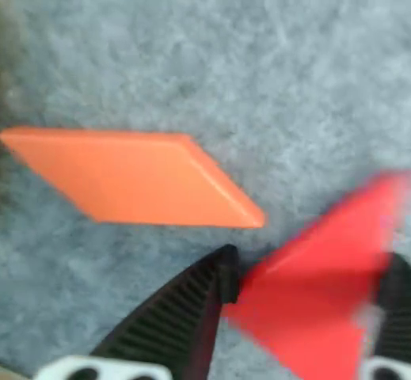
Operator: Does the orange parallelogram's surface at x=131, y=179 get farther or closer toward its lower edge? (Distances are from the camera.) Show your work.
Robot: Normal (right, down, forward): (-0.18, 0.42, -0.89)
Result: Farther
